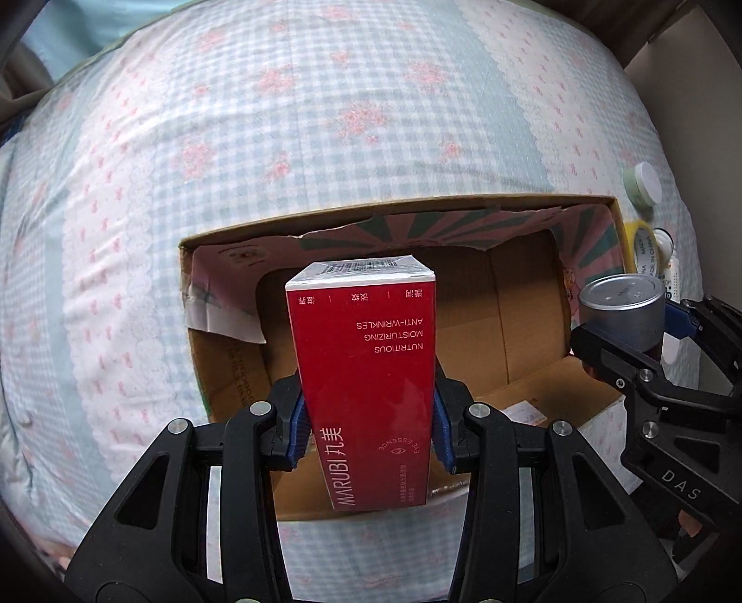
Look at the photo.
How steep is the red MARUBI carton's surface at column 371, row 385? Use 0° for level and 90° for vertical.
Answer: 15 deg
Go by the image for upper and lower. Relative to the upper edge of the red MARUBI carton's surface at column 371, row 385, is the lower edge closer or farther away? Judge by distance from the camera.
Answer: farther away
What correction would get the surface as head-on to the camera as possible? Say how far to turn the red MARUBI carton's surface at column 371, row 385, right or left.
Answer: 0 deg
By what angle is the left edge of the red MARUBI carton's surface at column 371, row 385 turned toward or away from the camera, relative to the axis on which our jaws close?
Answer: 0 deg
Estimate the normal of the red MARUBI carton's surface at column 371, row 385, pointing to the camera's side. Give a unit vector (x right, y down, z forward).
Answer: x=0.00, y=0.25, z=-0.97
